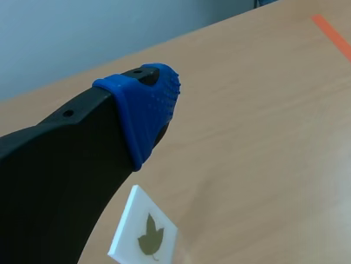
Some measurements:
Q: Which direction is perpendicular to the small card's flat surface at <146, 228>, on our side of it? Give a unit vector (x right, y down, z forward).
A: x=0.87, y=-0.12, z=-0.48
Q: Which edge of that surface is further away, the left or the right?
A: right
